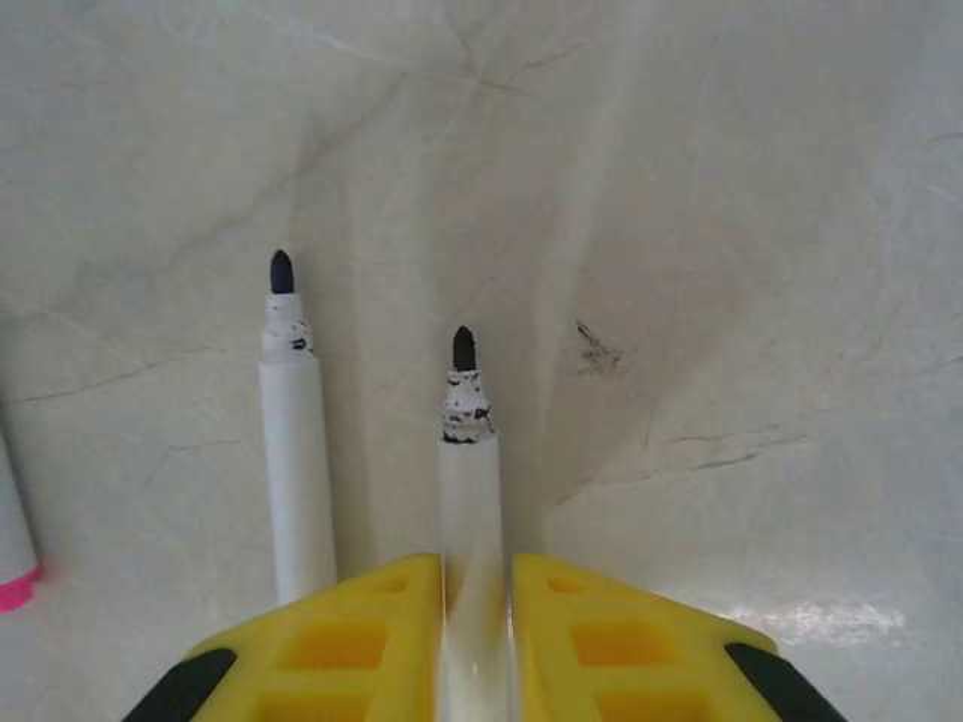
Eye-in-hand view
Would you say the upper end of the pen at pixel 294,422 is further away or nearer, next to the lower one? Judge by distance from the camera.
nearer
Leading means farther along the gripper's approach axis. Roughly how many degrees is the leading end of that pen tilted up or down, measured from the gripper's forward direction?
75 deg up
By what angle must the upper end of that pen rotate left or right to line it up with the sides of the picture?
turn it 5 deg right
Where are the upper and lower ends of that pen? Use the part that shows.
280,250 and 310,600
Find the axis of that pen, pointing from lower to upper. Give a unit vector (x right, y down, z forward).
(-0.02, -0.98, -0.19)
